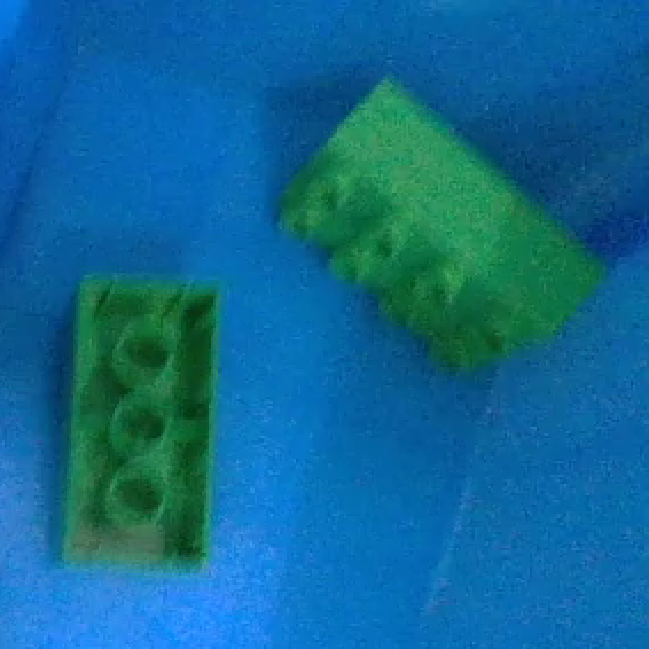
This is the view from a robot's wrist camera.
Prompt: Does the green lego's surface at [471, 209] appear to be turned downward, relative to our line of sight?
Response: No

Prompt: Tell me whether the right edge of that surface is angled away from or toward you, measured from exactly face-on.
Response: Away

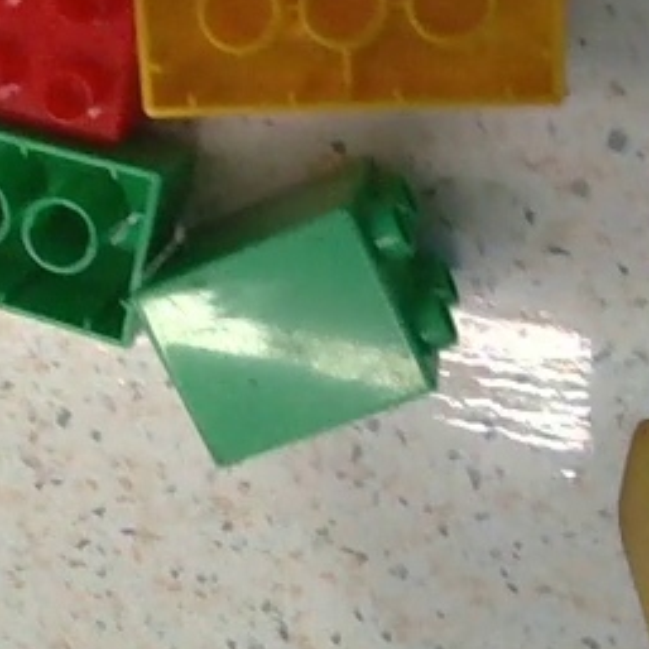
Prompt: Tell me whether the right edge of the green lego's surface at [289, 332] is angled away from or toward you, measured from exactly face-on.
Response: Toward

